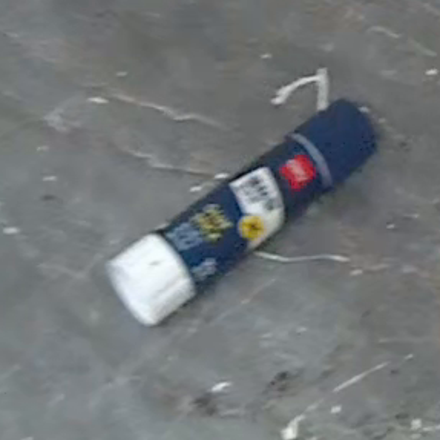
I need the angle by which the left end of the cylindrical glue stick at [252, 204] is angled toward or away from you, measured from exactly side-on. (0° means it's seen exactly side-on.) toward me by 18 degrees
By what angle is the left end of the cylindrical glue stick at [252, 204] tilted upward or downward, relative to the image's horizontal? downward by 37 degrees
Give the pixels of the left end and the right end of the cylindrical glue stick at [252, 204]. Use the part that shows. [123, 302] and [367, 116]
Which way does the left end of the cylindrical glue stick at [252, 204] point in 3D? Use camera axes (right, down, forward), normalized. (-0.78, 0.56, -0.28)
